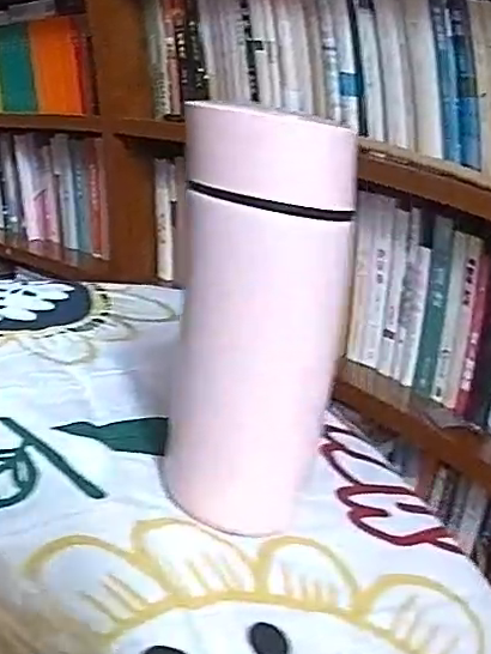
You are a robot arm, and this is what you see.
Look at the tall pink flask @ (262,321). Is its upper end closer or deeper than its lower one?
closer
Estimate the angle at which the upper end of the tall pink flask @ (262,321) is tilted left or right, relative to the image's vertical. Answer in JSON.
{"direction": "right", "degrees": 7}
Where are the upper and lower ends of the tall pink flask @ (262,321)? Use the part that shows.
(276,110) and (223,529)
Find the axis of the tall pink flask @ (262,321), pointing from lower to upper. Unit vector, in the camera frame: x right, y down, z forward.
(0.17, -0.93, -0.31)
